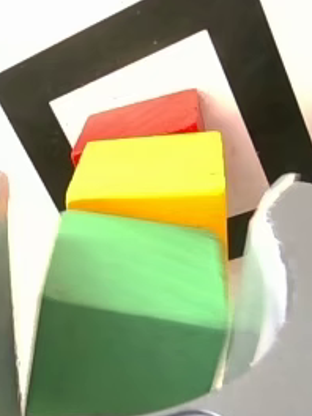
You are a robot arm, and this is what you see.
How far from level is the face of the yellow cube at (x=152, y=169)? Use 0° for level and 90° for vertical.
87 degrees
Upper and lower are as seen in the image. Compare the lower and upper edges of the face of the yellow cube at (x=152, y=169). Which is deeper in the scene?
upper
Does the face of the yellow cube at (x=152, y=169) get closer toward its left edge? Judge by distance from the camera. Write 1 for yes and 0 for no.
0
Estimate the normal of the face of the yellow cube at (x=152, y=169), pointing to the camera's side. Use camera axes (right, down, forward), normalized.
(-0.09, -0.87, -0.48)
